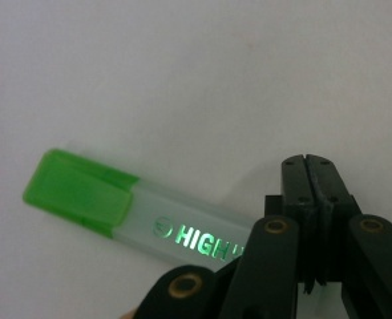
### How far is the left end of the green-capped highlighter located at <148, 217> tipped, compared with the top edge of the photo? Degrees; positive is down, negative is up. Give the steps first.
Ends: left <33, 172>; right <241, 253>
Result: -21

